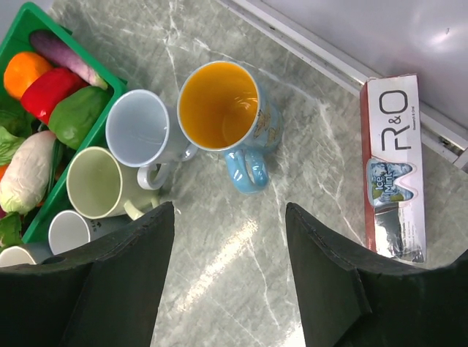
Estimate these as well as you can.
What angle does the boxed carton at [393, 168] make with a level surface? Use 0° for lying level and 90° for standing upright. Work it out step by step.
Ends: upper [388, 76]; lower [396, 260]
Axis, lower to upper (right, down, forward): (0.00, -1.00, 0.07)
Up: (-0.34, -0.03, -0.94)
Result: 2 degrees

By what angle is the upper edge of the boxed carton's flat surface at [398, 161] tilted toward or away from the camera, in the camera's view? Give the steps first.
Normal (right, down, forward): (-0.31, -0.07, -0.95)
Result: 6 degrees away

